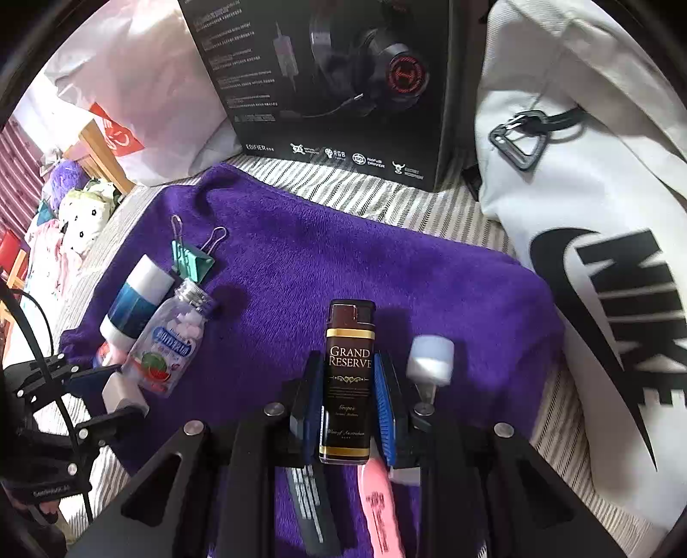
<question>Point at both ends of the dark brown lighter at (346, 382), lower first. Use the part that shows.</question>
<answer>(343, 464) and (349, 299)</answer>
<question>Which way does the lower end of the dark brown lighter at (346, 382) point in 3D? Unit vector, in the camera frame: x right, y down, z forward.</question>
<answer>(-0.04, 0.91, -0.41)</answer>
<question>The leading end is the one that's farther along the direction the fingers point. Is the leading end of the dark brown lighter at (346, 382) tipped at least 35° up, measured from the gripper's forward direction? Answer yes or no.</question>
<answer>Yes</answer>
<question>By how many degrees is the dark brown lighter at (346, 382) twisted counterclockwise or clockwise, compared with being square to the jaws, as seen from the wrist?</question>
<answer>2° clockwise</answer>
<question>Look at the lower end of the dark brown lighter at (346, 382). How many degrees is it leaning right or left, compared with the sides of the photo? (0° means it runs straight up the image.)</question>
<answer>2° left</answer>
